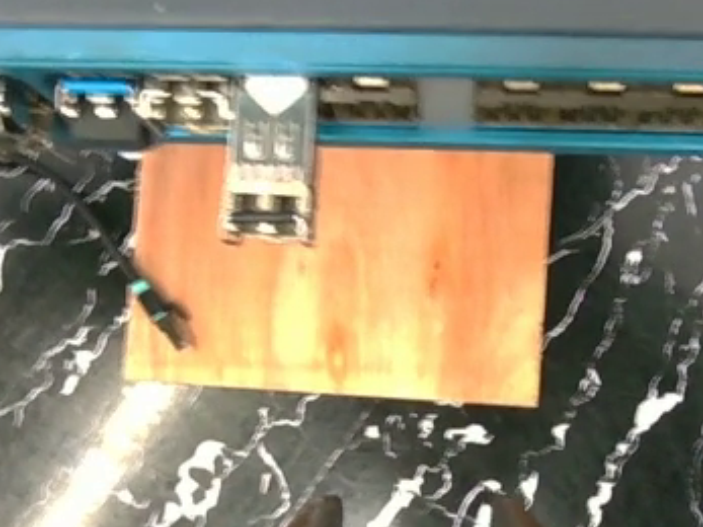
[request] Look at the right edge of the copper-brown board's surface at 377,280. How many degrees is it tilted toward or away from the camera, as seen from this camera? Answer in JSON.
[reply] {"direction": "toward", "degrees": 3}
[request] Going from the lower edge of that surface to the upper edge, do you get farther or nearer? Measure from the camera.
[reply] Farther
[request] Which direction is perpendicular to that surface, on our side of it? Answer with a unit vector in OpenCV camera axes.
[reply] x=-0.09, y=-0.18, z=-0.98
